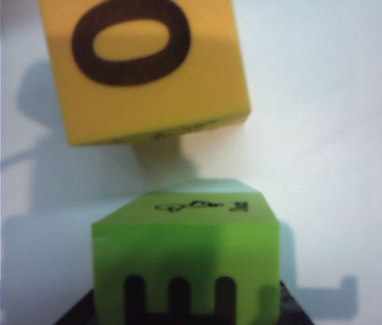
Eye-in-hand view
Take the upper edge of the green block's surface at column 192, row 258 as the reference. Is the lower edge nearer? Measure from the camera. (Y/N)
N
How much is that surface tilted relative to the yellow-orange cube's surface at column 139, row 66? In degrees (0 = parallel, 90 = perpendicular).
1°
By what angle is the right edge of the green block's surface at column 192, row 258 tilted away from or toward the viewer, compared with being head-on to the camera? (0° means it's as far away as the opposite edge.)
7° toward
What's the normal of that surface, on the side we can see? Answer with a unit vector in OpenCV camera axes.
(-0.12, 0.07, -0.99)
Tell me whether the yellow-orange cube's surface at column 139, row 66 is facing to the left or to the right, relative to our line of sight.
left
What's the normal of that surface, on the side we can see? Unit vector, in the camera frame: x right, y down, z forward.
(-0.14, 0.07, -0.99)
